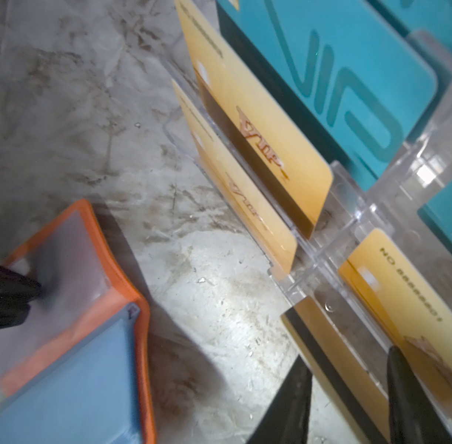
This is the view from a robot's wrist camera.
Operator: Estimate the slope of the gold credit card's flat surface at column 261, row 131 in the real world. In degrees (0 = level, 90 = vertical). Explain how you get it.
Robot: Normal (right, down, forward): (-0.84, 0.52, -0.14)
Up: (-0.54, -0.08, -0.84)
Result: 58 degrees.
